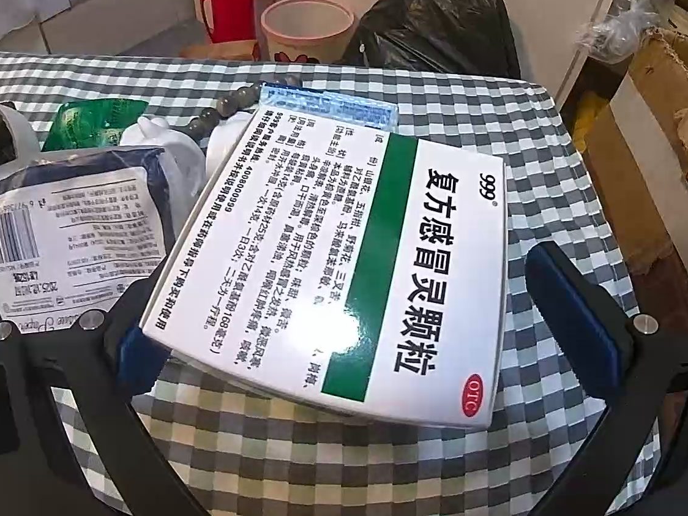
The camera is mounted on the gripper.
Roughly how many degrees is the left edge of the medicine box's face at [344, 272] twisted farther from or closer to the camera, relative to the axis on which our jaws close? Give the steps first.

Normal (right, down, forward): (0.04, -0.41, -0.91)
Line between the fingertips: (1.00, 0.01, -0.06)
Result: Closer to the camera by 5 deg

